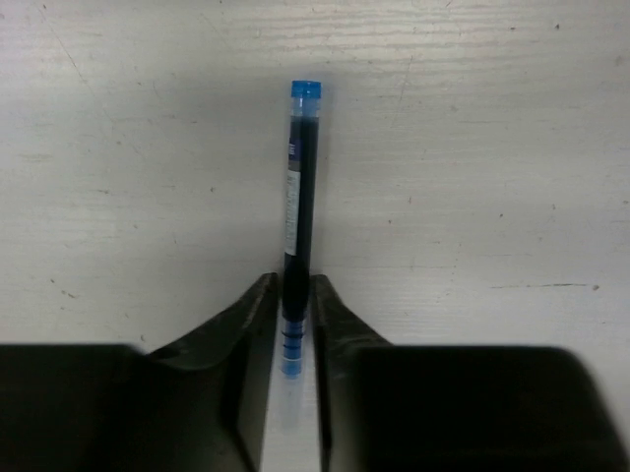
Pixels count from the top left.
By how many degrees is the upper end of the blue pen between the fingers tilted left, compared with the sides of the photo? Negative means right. -4
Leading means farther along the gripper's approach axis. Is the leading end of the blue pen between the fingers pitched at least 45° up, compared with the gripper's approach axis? yes
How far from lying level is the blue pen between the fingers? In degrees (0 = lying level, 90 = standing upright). 0°
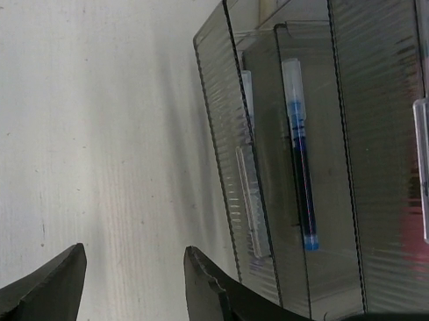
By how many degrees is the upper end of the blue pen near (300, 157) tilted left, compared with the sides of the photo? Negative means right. 7
